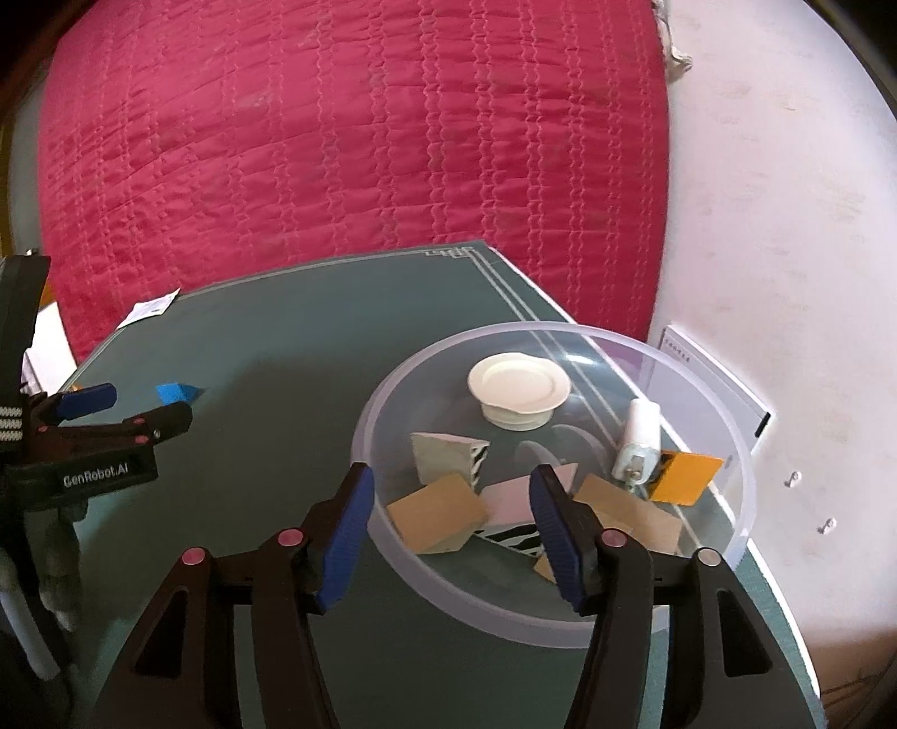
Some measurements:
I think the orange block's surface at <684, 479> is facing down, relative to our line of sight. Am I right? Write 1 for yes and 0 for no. 1
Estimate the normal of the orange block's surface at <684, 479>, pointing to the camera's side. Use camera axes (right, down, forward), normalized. x=-0.39, y=0.49, z=-0.78
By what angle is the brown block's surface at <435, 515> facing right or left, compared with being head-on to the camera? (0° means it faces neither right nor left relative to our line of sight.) left by 7 degrees
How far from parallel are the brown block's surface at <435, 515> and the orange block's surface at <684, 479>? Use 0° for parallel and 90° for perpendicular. 82 degrees
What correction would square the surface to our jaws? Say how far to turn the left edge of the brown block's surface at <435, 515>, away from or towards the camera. turn it towards the camera by 5 degrees
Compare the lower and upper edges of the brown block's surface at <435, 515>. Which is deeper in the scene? the upper edge
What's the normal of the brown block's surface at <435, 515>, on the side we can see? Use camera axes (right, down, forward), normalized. x=-0.08, y=-0.78, z=-0.62
